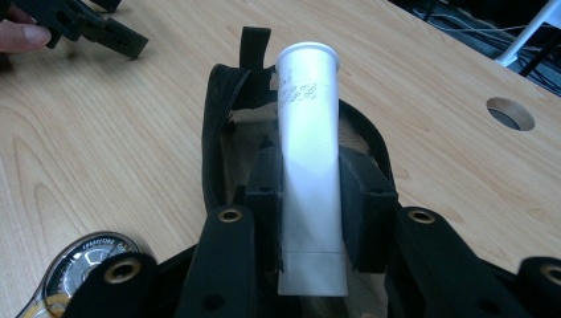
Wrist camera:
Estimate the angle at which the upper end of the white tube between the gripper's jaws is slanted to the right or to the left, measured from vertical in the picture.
1 deg left.
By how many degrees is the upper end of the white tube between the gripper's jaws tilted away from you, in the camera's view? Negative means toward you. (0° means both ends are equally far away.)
18
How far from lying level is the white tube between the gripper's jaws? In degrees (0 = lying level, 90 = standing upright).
19 deg.
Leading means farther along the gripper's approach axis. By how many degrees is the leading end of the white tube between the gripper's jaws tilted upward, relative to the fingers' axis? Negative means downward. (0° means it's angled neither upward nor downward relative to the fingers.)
55
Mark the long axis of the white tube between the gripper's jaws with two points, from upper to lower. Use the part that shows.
308,42 and 312,295
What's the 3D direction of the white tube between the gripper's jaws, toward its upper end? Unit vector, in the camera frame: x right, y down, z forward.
(0.01, -0.96, 0.29)
